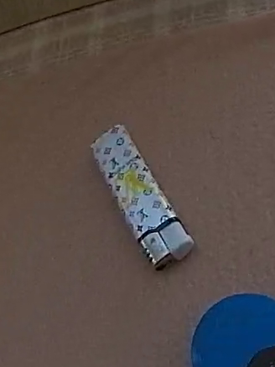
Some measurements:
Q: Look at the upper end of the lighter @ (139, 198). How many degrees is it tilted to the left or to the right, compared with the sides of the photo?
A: 28° left
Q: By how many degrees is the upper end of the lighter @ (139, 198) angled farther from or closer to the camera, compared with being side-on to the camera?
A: 36° farther
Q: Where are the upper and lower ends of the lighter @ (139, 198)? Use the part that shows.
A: (106, 131) and (176, 262)
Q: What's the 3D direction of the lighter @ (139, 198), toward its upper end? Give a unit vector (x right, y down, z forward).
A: [-0.40, -0.70, 0.60]
